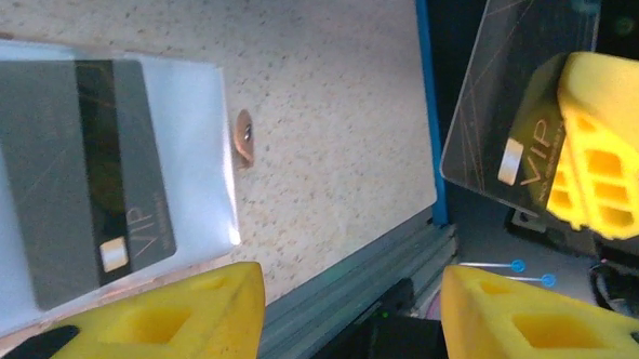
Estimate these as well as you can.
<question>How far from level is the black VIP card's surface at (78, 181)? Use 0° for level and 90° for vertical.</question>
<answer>5°</answer>
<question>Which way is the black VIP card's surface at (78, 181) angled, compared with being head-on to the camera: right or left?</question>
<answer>Right</answer>
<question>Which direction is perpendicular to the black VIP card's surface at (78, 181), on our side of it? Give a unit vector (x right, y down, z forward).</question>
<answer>(0.80, -0.02, -0.61)</answer>
